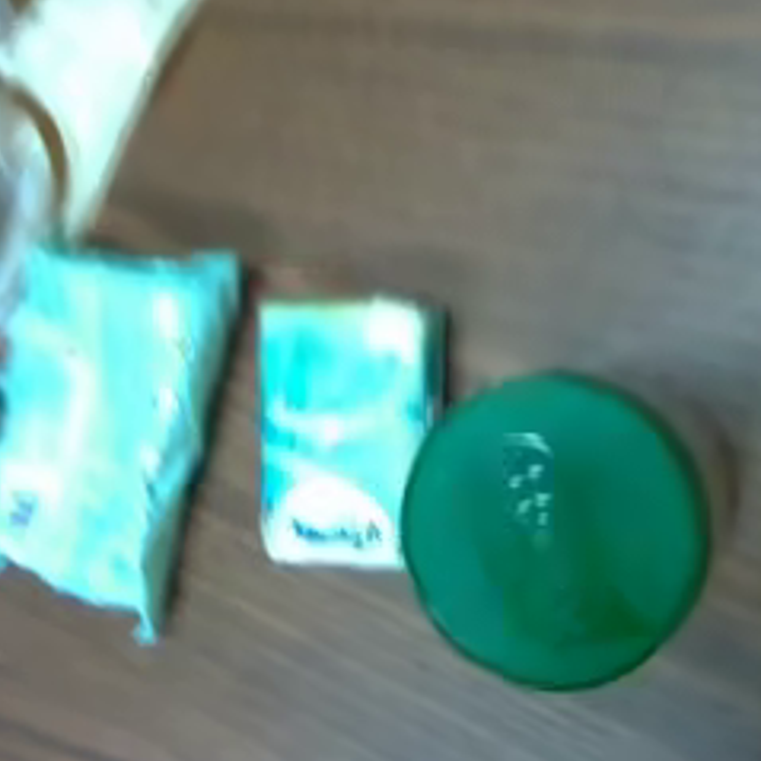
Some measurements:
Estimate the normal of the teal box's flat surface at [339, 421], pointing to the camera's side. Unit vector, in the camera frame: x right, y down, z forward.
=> [-0.33, -0.01, -0.95]
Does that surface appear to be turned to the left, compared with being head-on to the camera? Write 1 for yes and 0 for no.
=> 1
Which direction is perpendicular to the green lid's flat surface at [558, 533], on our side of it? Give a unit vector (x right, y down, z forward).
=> [-0.35, 0.02, -0.94]
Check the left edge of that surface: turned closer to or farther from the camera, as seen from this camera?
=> Farther
